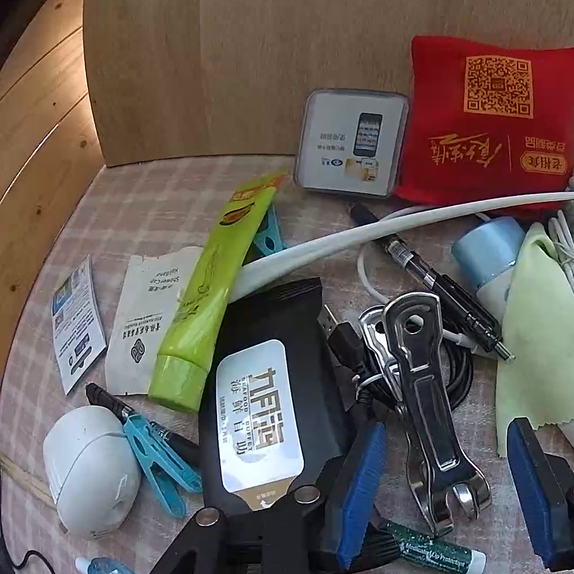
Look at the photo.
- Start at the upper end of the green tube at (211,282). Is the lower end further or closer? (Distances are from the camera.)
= Closer.
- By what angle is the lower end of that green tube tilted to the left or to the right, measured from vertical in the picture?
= Left by 21°.
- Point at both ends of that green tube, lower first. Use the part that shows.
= (173,409) and (269,164)
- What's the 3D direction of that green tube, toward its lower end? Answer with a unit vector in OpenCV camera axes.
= [-0.20, 0.78, -0.59]
